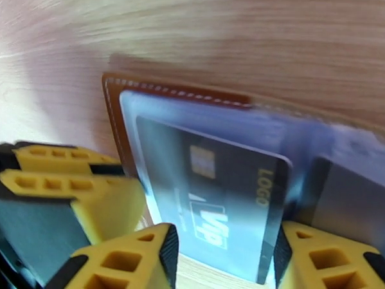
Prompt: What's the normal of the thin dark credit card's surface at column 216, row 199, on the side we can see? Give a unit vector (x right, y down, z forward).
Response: [-0.53, 0.51, -0.68]

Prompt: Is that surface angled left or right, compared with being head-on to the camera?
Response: Left

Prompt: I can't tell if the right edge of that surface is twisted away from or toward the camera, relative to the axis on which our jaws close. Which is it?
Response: Toward the camera

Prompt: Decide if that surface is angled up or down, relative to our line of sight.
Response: Down

